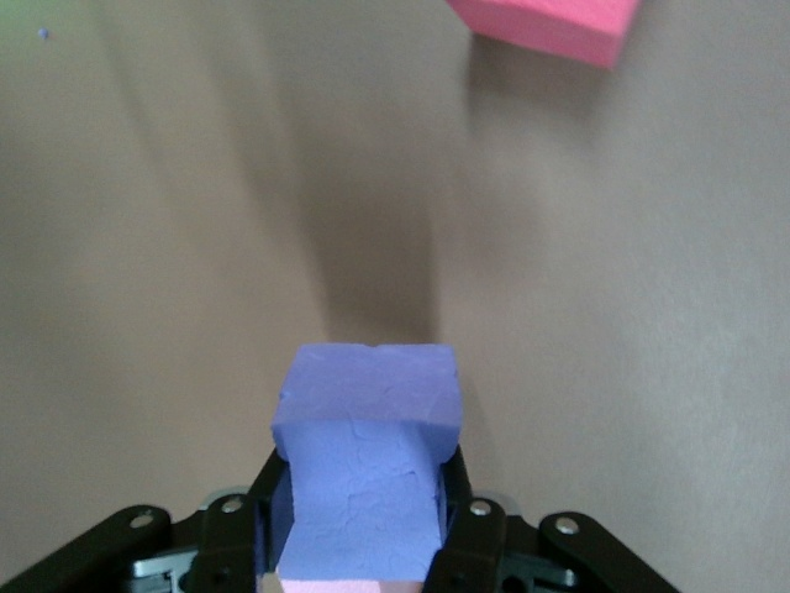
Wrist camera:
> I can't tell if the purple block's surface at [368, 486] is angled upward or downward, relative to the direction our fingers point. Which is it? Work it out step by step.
Normal (right, down, forward): [0.00, 0.25, -0.97]
Fingers: [0.01, -0.08, 1.00]
Result: downward
